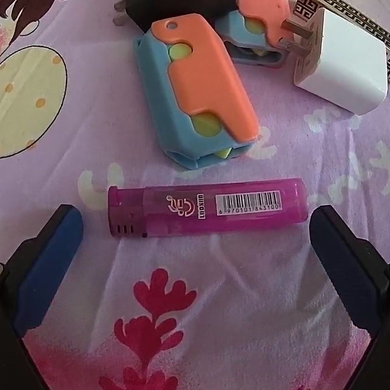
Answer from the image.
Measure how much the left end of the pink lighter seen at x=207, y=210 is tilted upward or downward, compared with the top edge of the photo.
3 degrees down
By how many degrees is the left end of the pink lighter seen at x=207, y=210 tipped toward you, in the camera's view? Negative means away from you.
8
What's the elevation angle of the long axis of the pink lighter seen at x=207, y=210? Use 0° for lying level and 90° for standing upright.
2 degrees
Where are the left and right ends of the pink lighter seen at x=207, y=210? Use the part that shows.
x=108, y=212 and x=307, y=201
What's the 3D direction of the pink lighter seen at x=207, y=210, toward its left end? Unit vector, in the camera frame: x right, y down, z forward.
[-1.00, 0.05, -0.08]
